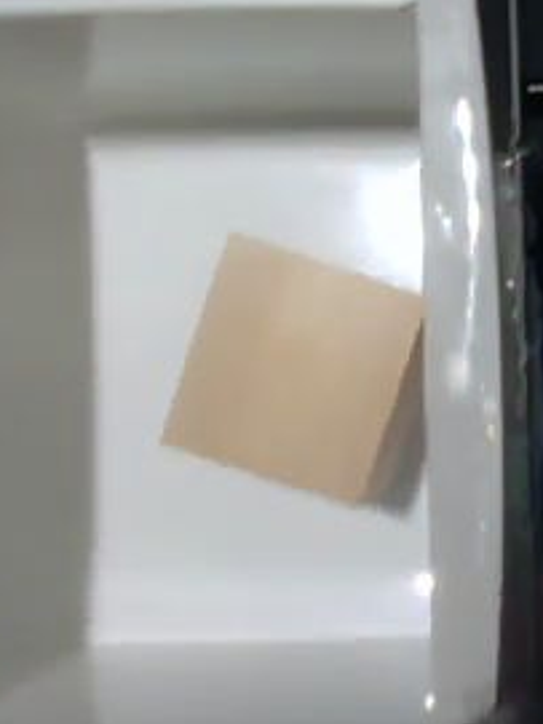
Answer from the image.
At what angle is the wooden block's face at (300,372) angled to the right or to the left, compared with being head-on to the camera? left by 13 degrees
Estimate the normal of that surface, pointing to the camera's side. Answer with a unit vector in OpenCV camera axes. x=-0.25, y=-0.01, z=-0.97
